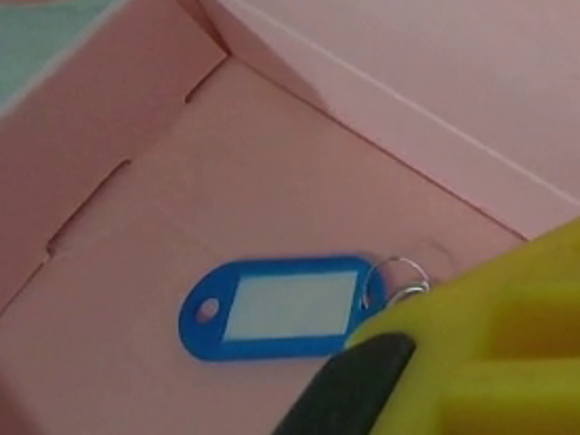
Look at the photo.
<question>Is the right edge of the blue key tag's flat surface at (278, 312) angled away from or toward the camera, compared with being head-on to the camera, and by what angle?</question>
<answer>23 deg toward the camera</answer>
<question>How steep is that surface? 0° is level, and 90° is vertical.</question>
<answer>4 deg</answer>
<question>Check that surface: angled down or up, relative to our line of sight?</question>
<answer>up</answer>
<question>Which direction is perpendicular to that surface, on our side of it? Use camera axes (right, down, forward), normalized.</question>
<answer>x=-0.37, y=-0.26, z=-0.89</answer>
